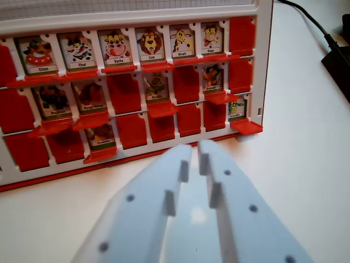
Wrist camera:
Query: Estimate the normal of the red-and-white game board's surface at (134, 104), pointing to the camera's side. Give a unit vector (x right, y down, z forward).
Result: (0.27, 0.32, -0.91)
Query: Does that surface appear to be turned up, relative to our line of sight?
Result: No.
